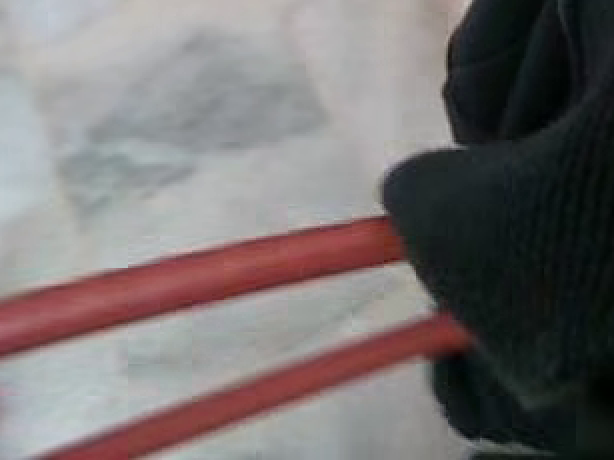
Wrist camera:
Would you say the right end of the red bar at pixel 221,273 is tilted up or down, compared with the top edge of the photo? up
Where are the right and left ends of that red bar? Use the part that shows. 398,230 and 0,328
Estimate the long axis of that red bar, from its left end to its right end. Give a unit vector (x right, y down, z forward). (0.98, -0.18, -0.04)
